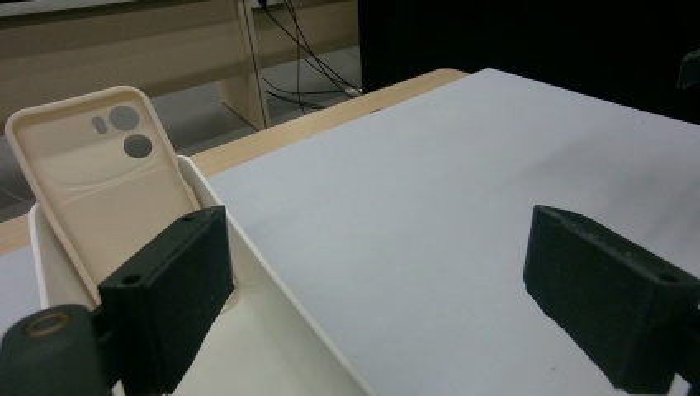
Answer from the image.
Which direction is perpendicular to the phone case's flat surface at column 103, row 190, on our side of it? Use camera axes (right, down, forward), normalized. x=0.46, y=-0.10, z=-0.88
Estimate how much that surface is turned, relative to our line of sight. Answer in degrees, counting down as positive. -7
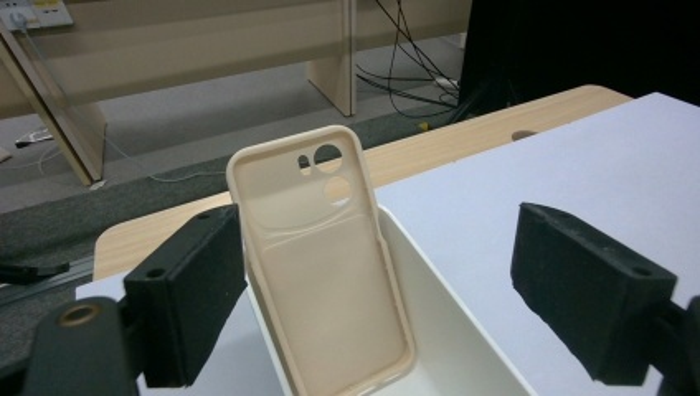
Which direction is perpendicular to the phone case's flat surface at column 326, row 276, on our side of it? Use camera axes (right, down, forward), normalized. x=0.32, y=0.01, z=-0.95
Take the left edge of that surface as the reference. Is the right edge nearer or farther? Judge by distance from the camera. farther
